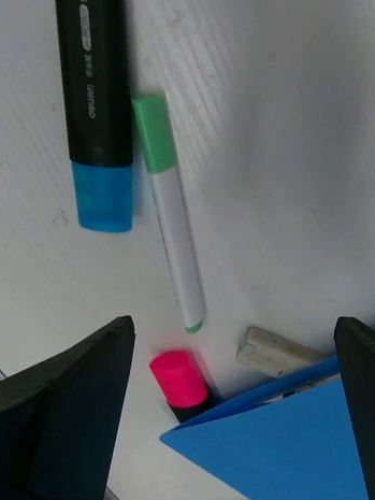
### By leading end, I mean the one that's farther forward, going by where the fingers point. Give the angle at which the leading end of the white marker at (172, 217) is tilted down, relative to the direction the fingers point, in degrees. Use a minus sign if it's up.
-75

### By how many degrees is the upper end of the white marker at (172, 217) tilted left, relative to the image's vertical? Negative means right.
11

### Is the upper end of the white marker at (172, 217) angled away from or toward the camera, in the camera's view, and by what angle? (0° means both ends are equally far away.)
28 degrees toward the camera.

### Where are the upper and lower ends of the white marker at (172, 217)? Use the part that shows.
(148, 95) and (195, 332)

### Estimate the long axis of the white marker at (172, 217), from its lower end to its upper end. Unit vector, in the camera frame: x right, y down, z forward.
(-0.16, -0.85, -0.51)

